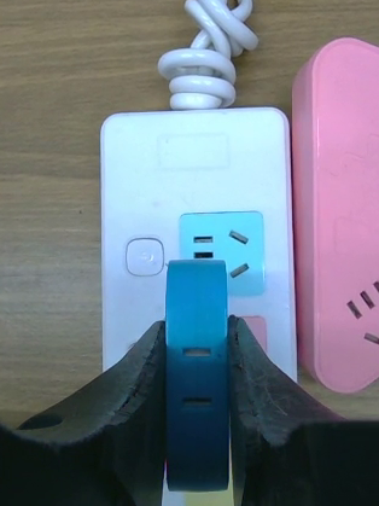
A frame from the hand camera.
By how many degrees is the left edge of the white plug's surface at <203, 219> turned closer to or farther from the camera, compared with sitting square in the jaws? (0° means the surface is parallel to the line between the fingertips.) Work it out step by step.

Normal (right, down, forward): x=-0.10, y=-0.10, z=-0.99
Line between the fingertips: x=1.00, y=-0.01, z=-0.06
Result: 2° farther

